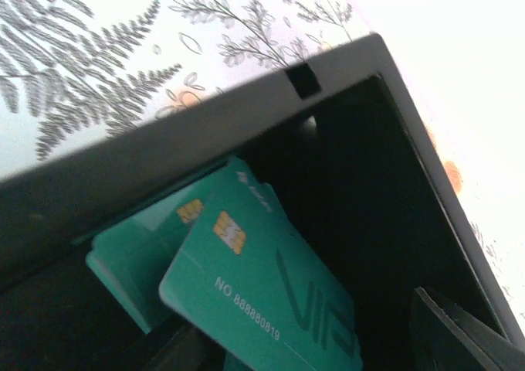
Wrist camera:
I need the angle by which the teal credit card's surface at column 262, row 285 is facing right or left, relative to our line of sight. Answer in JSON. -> {"direction": "right", "degrees": 53}
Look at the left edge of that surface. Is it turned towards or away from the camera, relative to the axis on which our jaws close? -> Towards
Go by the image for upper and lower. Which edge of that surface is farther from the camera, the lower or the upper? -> Upper
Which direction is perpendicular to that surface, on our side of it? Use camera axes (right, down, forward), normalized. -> x=0.77, y=-0.43, z=-0.48
